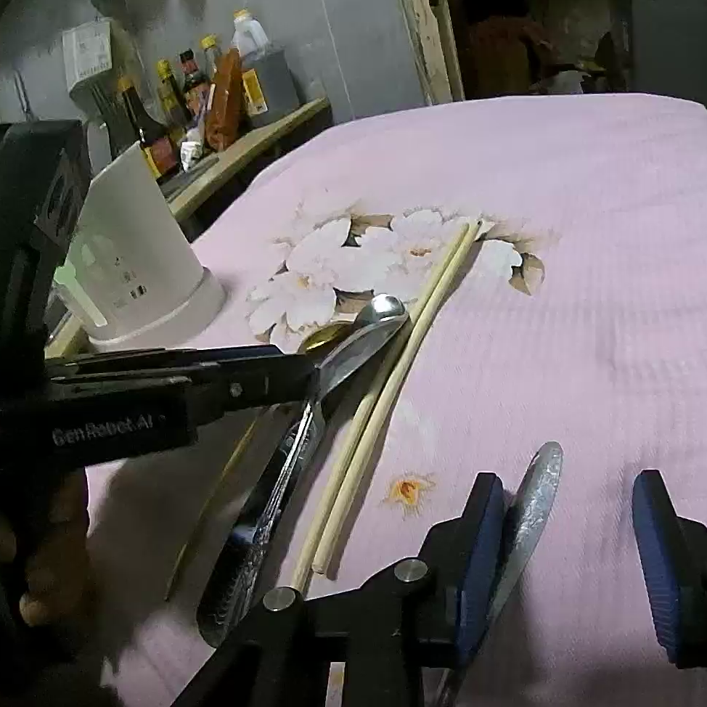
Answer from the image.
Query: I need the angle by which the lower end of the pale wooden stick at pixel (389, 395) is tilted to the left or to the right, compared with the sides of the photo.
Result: Left by 25 degrees.
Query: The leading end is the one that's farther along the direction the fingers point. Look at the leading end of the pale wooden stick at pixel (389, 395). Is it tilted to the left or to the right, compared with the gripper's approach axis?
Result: Right.
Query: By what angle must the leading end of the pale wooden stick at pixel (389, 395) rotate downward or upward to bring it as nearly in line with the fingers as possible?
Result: Turn it down by 34 degrees.
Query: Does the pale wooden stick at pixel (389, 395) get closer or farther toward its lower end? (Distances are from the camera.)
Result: Closer.
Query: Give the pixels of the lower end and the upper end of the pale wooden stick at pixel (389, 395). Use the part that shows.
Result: (317, 573) and (478, 223)
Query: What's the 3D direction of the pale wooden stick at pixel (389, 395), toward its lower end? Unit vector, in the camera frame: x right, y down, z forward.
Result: [-0.43, 0.72, -0.55]
